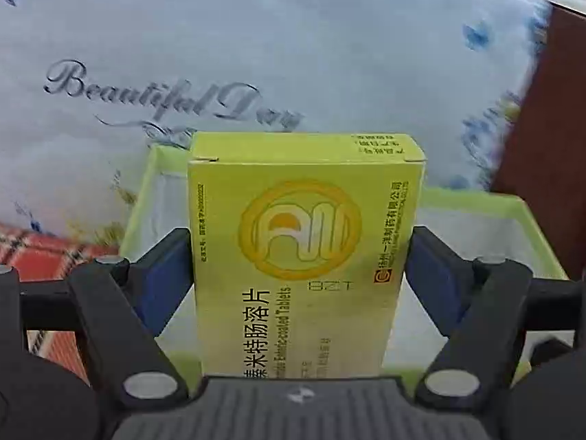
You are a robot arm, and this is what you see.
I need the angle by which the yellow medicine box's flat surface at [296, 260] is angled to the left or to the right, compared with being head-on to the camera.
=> Right by 3°
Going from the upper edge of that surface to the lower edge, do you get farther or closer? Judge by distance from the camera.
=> Farther
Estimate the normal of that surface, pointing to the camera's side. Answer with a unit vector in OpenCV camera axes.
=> [0.03, 0.52, -0.85]
